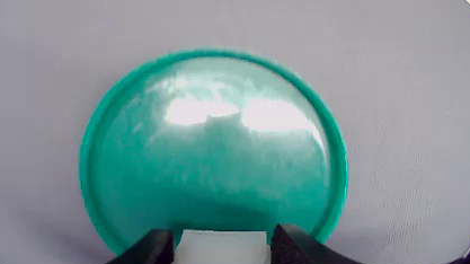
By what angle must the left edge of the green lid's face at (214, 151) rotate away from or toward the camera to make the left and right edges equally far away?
Turn it toward the camera by 4°
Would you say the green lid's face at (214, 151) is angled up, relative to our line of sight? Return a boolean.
False
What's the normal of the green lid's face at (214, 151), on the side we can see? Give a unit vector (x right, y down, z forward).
x=0.00, y=0.14, z=-0.99
